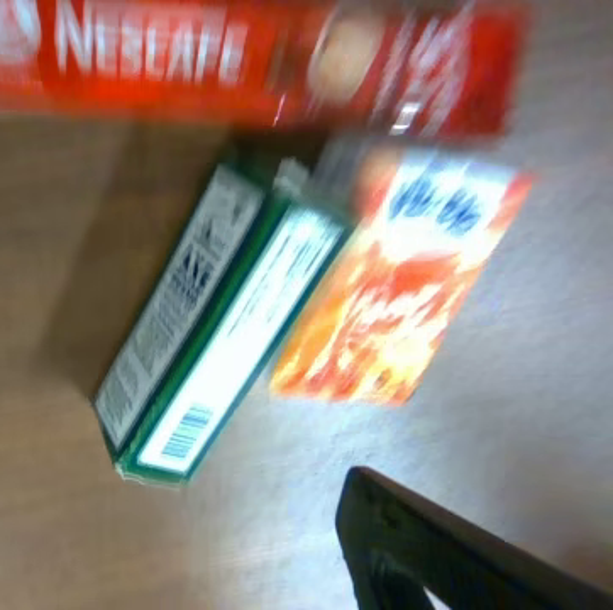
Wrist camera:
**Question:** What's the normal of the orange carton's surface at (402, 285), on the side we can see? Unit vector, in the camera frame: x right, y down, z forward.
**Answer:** (0.46, 0.46, -0.76)

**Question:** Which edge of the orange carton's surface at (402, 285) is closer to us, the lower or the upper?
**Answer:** Upper

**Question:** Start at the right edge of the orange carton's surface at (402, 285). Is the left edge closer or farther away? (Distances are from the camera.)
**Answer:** Closer

